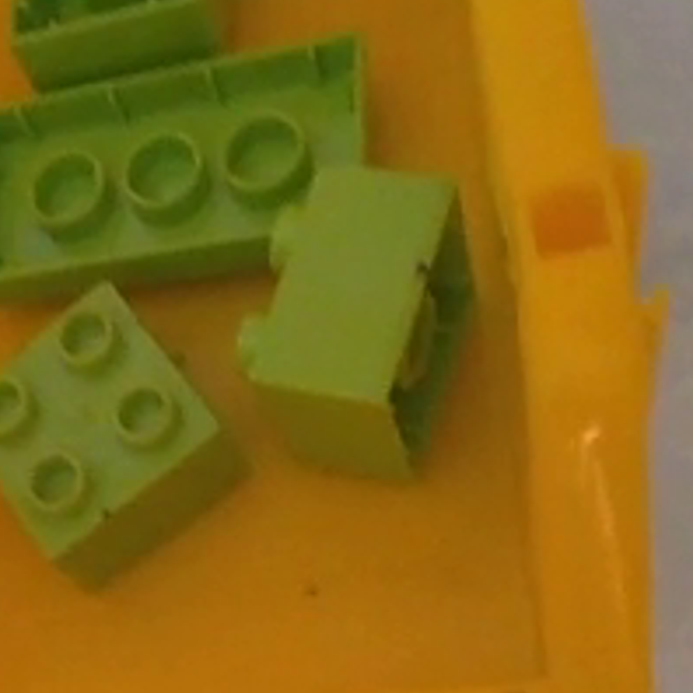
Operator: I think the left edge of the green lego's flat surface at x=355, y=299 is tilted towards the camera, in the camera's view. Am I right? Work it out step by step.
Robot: Normal (right, down, forward): [-0.14, -0.40, -0.90]
Result: no
